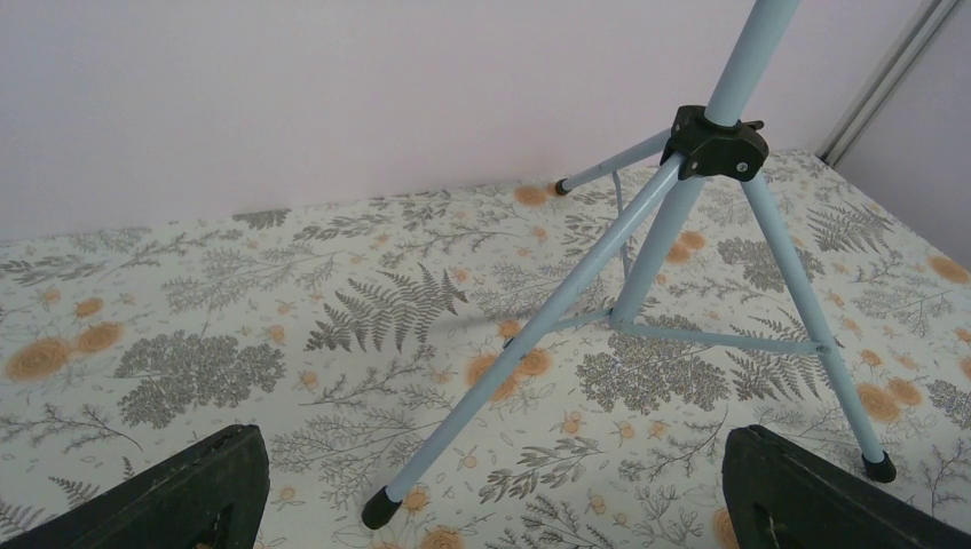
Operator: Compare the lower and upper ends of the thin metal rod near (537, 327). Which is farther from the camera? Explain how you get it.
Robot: Ends: upper (683, 157); lower (389, 497)
Axis, lower to upper (right, down, forward): x=0.63, y=-0.76, z=-0.15
Result: the lower end
